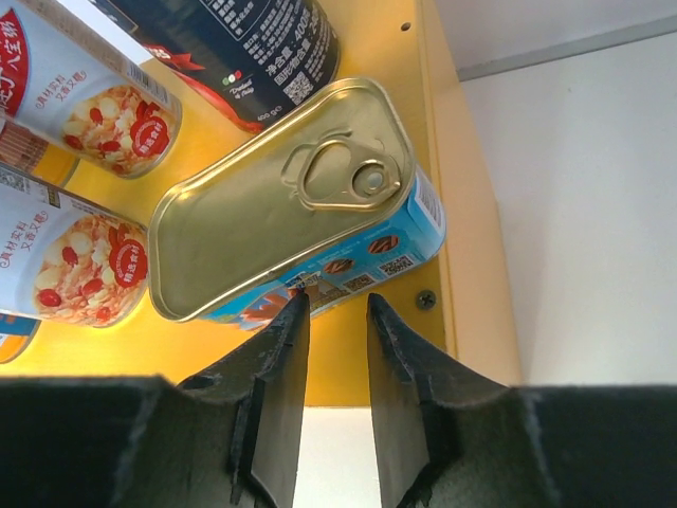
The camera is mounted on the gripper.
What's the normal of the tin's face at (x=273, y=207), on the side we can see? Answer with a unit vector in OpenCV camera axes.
x=-0.45, y=-0.24, z=-0.86
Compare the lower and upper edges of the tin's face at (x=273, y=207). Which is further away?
The upper edge.
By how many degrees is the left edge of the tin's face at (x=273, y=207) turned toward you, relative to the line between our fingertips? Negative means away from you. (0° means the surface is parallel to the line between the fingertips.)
-27
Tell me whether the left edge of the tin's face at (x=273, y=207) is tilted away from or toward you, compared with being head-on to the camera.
Away from me.
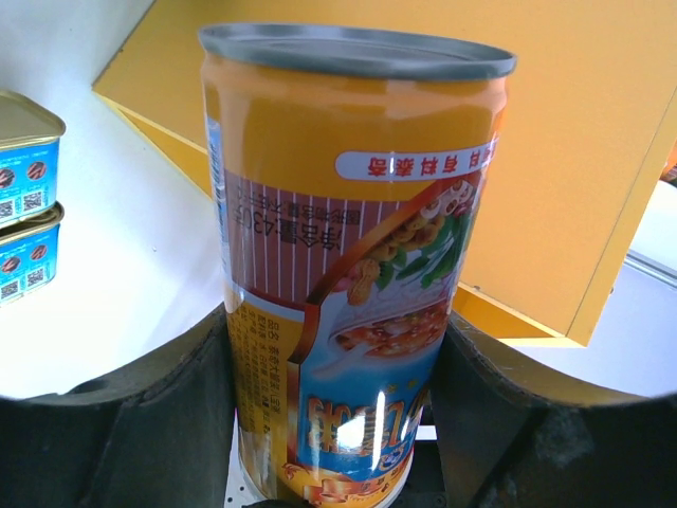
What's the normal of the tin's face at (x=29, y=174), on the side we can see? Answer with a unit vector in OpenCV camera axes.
x=0.87, y=0.49, z=-0.09
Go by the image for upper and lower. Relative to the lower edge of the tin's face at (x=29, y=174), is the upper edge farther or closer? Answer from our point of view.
Closer.
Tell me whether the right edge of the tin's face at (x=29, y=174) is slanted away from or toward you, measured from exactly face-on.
Away from me.
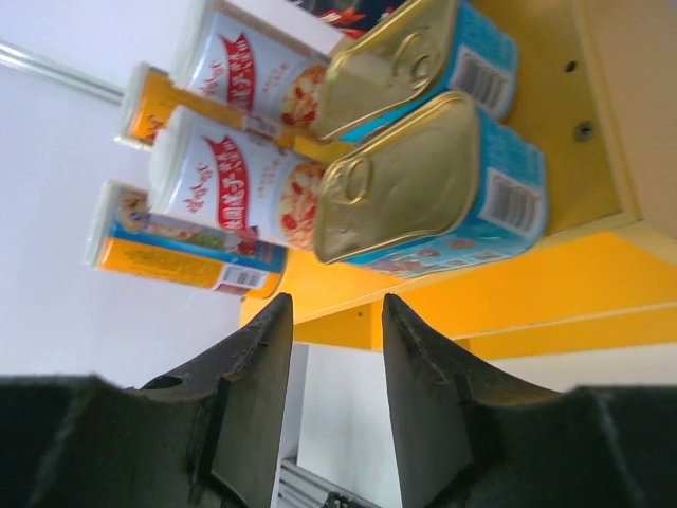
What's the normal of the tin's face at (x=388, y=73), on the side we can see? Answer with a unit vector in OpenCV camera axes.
x=-0.82, y=-0.21, z=-0.54
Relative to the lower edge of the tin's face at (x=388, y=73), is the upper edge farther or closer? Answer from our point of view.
Farther.
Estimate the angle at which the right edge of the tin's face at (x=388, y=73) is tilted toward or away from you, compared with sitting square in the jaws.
Toward me by 55 degrees.
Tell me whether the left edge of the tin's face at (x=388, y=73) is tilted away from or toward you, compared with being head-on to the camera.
Away from me.
